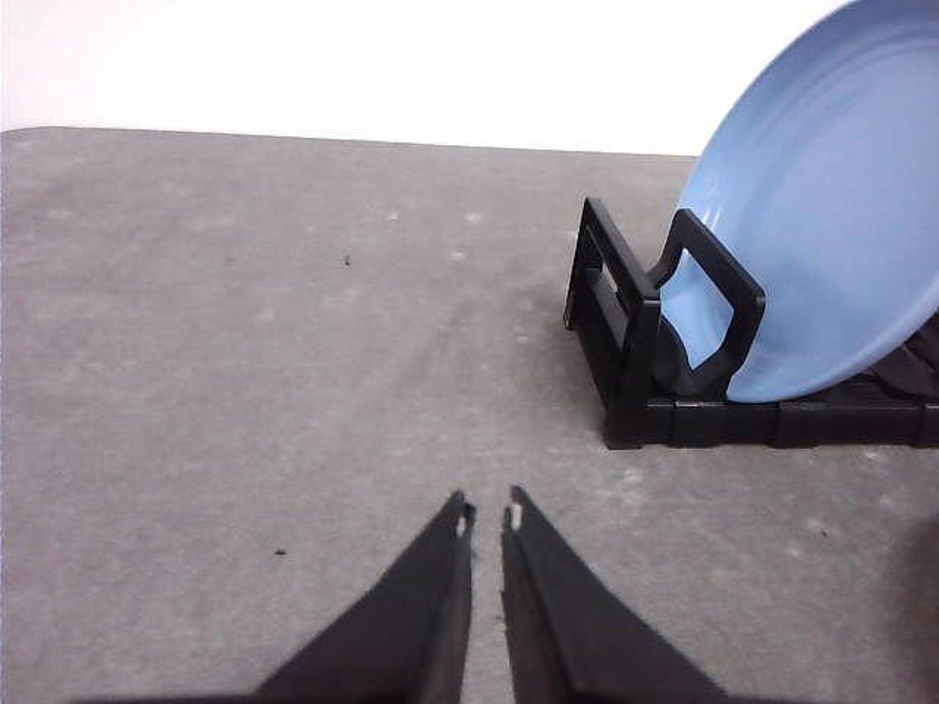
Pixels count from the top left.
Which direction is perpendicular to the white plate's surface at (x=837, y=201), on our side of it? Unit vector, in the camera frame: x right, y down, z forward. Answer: (-0.94, -0.29, -0.20)
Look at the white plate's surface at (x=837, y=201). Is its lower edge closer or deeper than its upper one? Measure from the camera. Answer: closer
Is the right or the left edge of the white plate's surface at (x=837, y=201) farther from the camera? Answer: left
